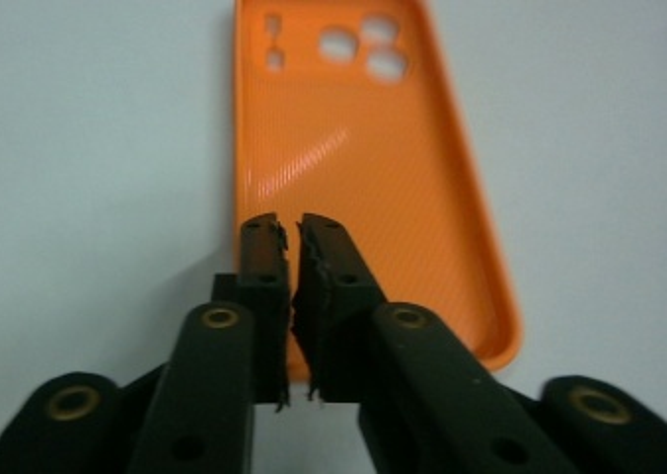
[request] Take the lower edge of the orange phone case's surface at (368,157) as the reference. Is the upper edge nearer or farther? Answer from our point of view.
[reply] Farther
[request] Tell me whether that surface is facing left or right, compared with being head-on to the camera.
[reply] Right
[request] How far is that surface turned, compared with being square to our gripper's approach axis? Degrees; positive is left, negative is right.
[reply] -4
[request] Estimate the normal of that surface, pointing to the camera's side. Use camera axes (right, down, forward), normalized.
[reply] (0.23, -0.45, -0.86)
